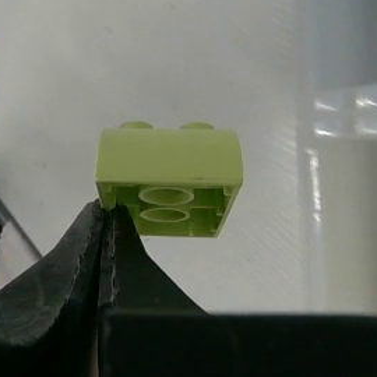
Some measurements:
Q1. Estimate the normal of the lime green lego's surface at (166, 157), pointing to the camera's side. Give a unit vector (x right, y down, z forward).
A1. (0.02, -0.42, -0.91)

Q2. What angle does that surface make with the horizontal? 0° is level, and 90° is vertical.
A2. 53 degrees

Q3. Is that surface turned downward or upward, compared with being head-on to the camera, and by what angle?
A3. 28 degrees upward

